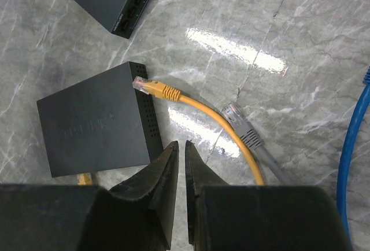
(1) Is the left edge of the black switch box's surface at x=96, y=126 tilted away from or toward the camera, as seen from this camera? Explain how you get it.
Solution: Normal (right, down, forward): [-0.46, 0.10, -0.88]
Result: Away from the camera
